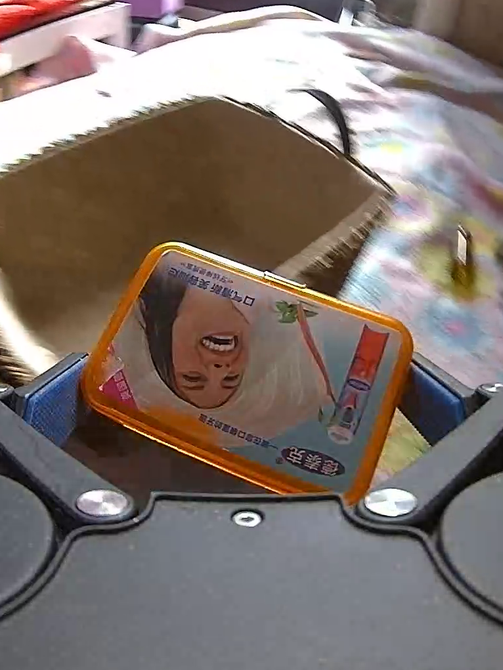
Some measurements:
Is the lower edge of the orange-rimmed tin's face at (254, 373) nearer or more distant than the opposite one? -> nearer
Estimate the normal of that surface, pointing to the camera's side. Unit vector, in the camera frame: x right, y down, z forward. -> x=-0.06, y=-0.30, z=-0.95
